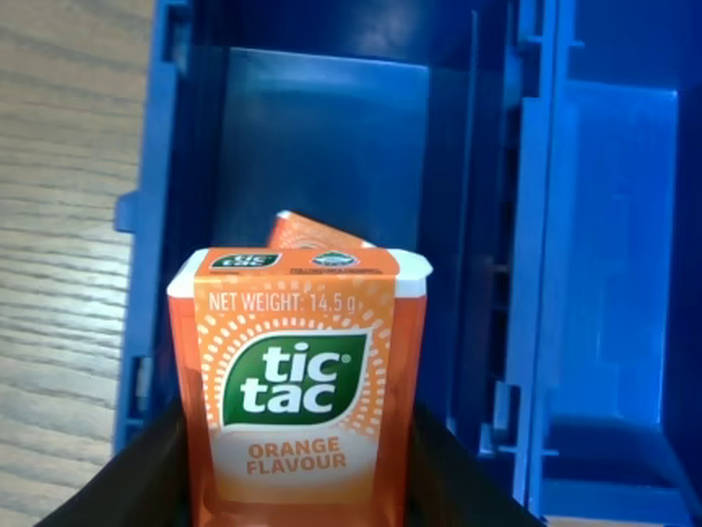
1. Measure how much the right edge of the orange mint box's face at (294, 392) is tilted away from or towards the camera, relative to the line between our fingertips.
Away by 2 degrees
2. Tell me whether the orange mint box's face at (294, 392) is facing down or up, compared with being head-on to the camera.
Down
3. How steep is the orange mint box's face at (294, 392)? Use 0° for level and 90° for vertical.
16 degrees
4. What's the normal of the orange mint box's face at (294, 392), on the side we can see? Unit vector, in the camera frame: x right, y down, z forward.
x=0.09, y=0.27, z=-0.96
